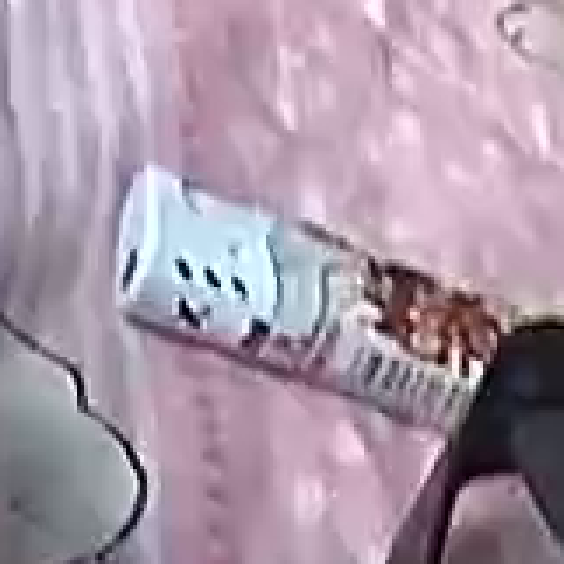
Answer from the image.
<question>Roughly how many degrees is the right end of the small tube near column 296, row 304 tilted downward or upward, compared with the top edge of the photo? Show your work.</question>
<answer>Ends: right column 483, row 376; left column 107, row 237
Result: 20° down.</answer>
